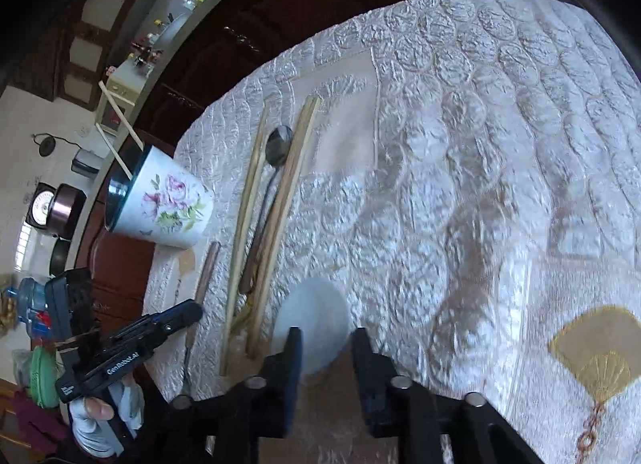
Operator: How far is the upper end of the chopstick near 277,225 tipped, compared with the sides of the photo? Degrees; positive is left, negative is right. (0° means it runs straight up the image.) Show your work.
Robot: Ends: upper 315,95; lower 250,358
Result: -14
